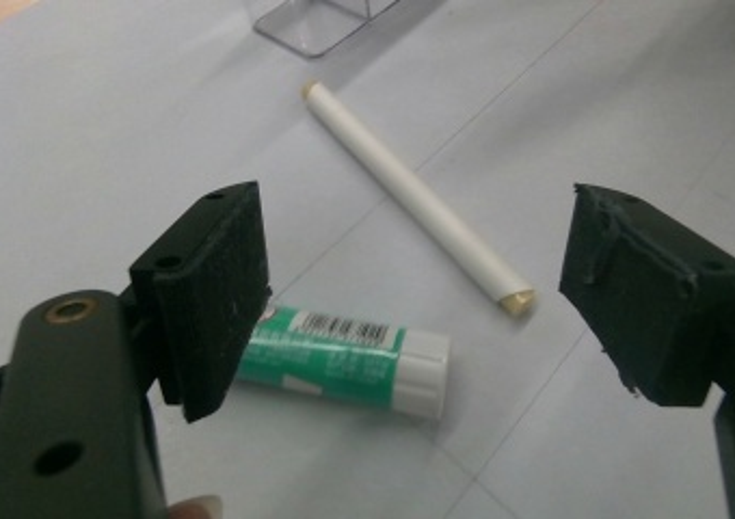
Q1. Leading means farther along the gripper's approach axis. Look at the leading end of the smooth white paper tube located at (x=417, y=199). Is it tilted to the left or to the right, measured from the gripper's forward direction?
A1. To the left

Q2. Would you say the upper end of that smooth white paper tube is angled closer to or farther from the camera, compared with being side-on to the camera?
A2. Farther from the camera

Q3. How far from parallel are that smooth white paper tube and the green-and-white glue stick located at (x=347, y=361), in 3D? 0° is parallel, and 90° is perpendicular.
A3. 40 degrees

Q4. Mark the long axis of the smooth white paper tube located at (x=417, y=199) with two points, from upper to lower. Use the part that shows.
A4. (x=305, y=85) and (x=526, y=310)

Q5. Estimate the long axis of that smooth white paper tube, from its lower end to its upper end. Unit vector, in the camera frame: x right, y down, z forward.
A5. [-0.55, -0.67, 0.50]

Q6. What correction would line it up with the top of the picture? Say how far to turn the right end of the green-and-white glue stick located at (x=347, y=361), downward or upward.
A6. Turn it upward by 14 degrees

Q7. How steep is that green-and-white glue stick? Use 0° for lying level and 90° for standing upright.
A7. 1 degree

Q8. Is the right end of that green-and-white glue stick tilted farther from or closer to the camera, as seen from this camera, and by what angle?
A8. Closer to the camera by 14 degrees

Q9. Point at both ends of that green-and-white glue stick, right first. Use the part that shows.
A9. (x=446, y=385) and (x=246, y=336)

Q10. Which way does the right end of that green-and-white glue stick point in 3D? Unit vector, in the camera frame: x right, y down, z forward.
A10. [0.95, 0.19, -0.23]

